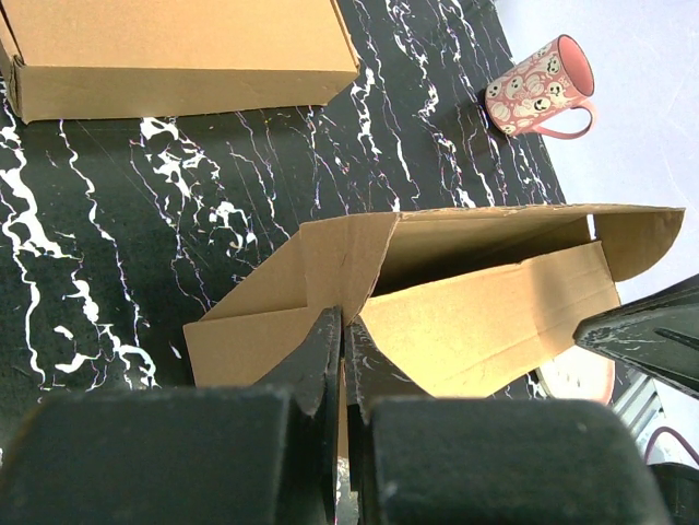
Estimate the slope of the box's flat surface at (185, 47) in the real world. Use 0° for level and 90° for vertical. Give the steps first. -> Normal (right, down, forward): [0.58, -0.23, -0.78]
Up: [0.57, -0.24, -0.79]
Result: 1°.
